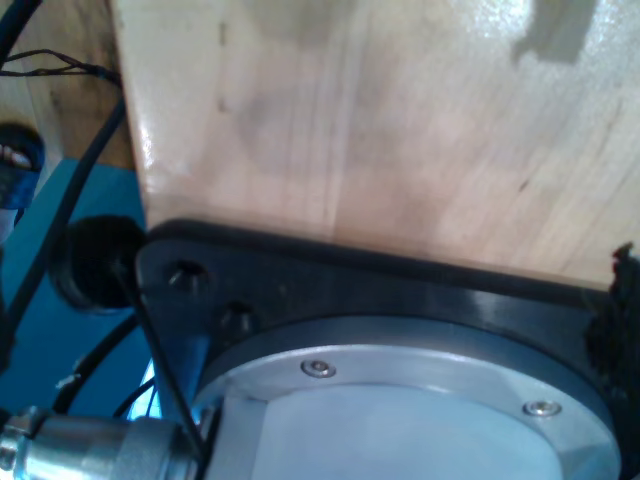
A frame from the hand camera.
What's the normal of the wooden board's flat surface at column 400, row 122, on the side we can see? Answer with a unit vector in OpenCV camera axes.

(-0.12, 0.73, -0.68)

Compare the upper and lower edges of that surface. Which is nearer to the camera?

the upper edge

